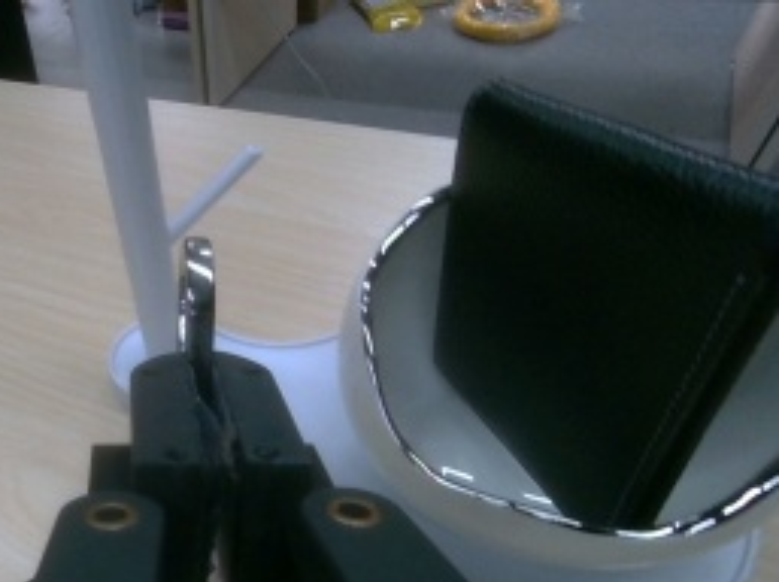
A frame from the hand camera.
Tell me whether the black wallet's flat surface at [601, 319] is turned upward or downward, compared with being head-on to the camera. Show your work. Normal (right, down, forward): x=-0.86, y=0.24, z=-0.46
Result: down
